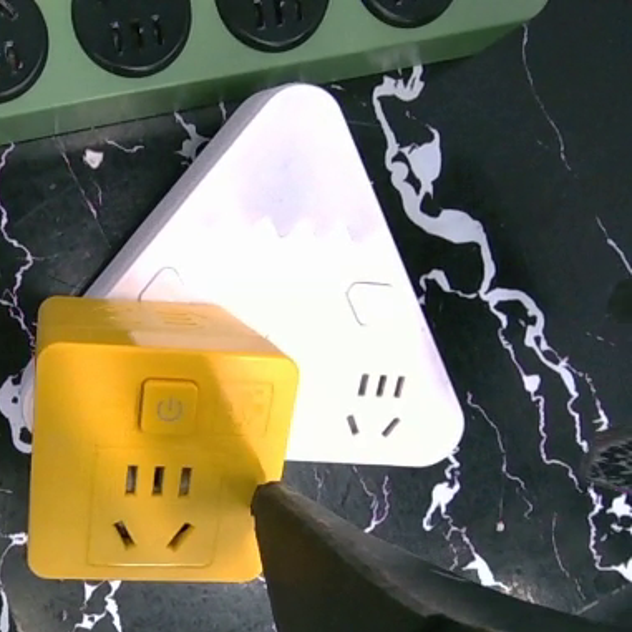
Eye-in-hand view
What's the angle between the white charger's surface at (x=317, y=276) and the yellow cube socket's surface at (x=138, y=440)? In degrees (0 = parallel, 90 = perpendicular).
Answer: 1°.
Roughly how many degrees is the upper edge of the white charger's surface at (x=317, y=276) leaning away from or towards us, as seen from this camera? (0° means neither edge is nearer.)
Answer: Towards us by 8°.
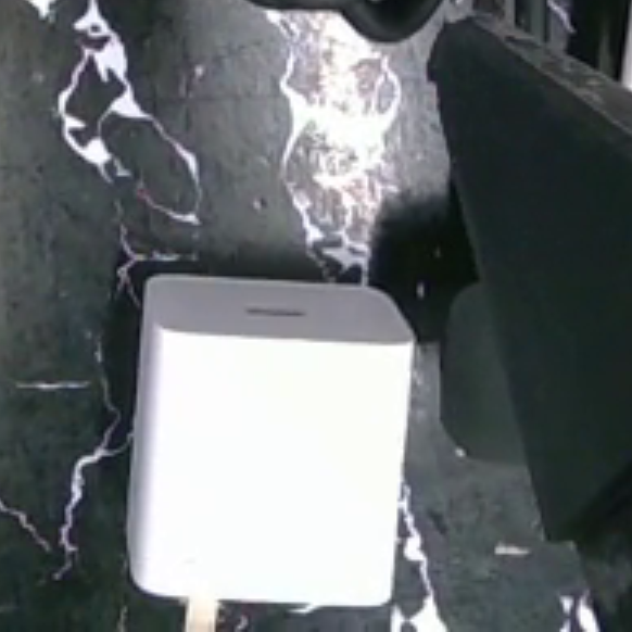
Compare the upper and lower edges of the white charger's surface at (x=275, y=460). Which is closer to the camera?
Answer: The upper edge.
